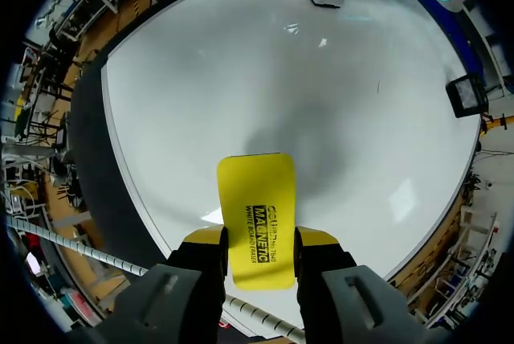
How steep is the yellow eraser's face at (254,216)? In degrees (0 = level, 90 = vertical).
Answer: 4 deg
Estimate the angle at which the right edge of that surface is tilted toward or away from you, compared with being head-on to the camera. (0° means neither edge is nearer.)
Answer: toward by 4 deg
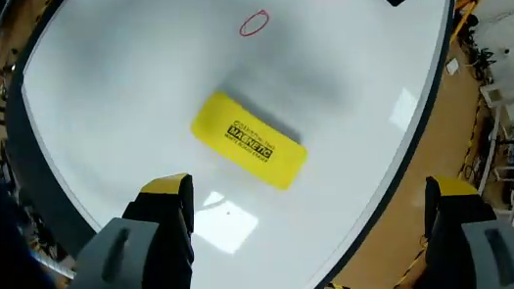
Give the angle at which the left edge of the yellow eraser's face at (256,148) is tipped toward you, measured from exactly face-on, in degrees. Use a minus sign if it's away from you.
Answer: 5
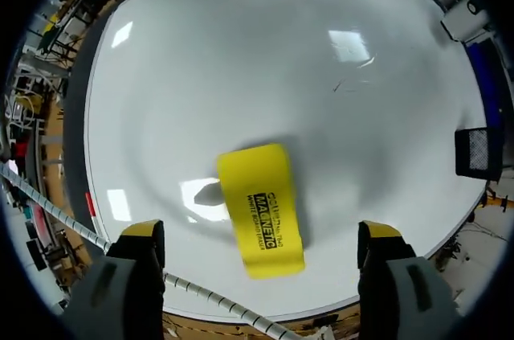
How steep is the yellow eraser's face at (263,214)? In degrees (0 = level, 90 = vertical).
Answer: 3 deg
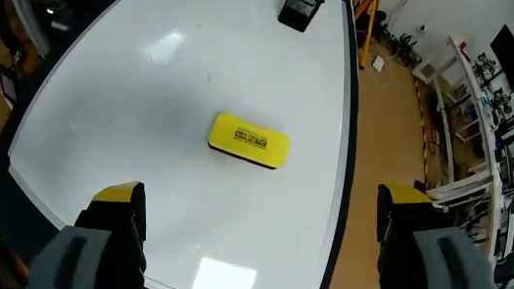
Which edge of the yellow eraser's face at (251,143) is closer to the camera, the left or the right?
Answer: left
